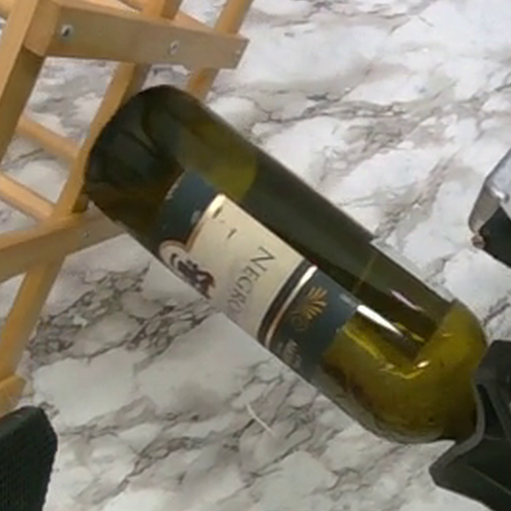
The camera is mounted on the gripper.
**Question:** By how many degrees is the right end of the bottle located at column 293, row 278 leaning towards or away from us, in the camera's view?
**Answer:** Towards by 7 degrees.

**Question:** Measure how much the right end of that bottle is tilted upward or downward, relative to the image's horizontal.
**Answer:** Down by 38 degrees.

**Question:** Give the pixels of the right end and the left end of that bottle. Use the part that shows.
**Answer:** column 478, row 423 and column 102, row 128

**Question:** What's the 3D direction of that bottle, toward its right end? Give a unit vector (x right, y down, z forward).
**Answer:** [0.78, 0.61, -0.16]

